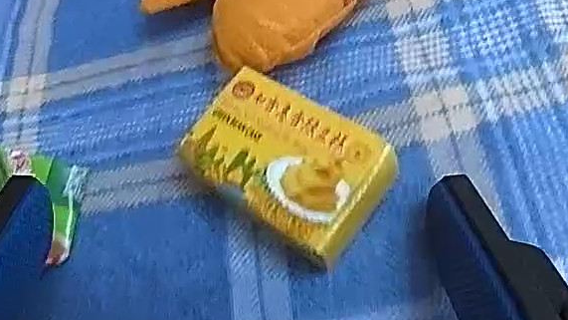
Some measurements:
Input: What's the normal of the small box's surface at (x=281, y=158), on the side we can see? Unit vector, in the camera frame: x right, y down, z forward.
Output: (-0.21, -0.43, -0.88)
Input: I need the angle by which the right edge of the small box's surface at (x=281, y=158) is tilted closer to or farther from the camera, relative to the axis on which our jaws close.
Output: Closer to the camera by 16°
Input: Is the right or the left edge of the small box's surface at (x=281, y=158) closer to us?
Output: The right edge
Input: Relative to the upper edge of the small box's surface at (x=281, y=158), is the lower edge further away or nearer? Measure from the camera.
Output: Nearer
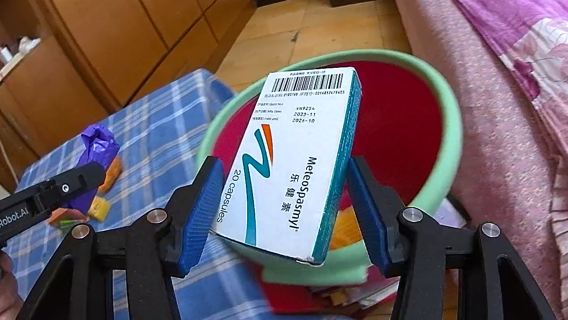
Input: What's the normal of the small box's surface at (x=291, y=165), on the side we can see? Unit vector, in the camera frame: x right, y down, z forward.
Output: (-0.39, -0.37, -0.84)
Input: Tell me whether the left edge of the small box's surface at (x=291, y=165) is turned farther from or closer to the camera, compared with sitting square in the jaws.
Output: Farther from the camera
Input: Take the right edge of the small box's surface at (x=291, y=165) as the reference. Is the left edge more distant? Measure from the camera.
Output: Yes
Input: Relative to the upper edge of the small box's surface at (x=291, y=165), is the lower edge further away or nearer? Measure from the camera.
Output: Nearer
